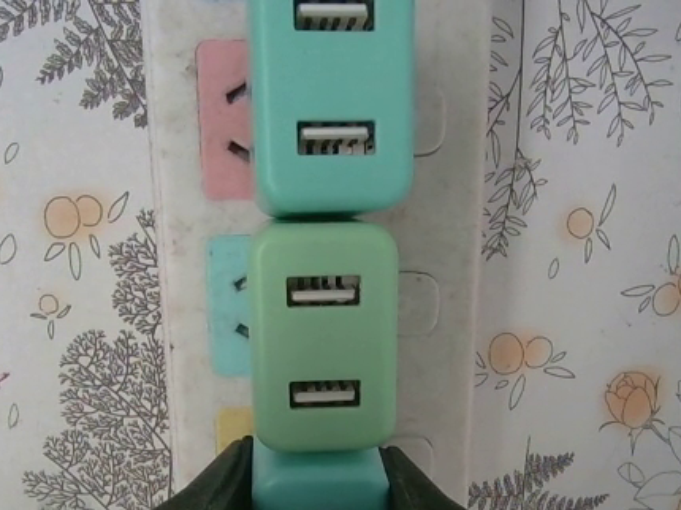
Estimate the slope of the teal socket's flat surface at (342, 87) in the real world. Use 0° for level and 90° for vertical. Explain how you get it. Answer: Normal (right, down, forward): x=0.13, y=0.05, z=-0.99
Up: x=0.09, y=0.05, z=-0.99
Result: 2°
